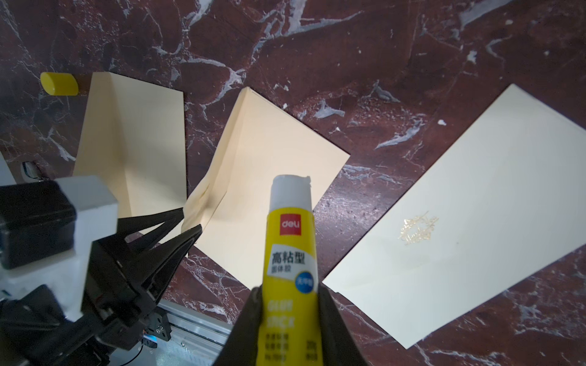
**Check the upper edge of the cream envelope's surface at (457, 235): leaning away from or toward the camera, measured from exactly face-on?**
Toward the camera

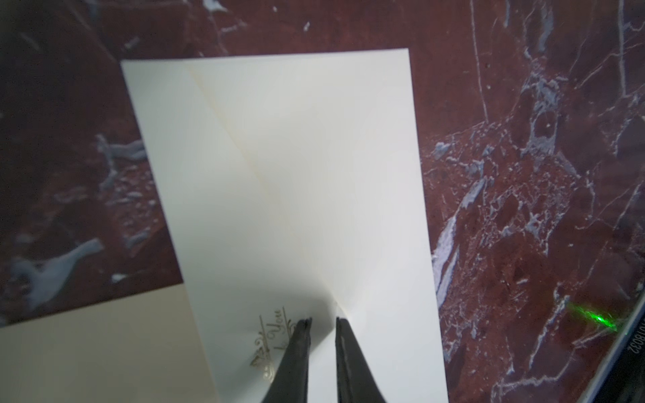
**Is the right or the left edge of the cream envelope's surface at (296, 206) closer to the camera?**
The left edge

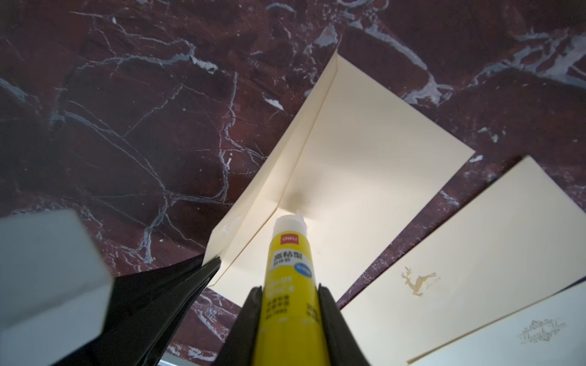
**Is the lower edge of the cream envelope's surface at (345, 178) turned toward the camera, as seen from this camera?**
No

